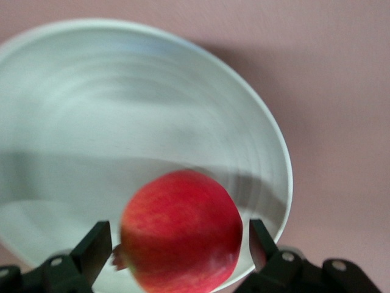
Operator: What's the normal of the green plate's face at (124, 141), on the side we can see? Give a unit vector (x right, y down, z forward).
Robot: x=-0.04, y=0.41, z=-0.91
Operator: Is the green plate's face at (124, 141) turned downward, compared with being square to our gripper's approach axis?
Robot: yes
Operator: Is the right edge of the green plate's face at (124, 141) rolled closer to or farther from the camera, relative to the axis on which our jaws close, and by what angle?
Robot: closer by 3°
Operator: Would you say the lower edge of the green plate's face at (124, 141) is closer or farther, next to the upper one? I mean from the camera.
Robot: farther
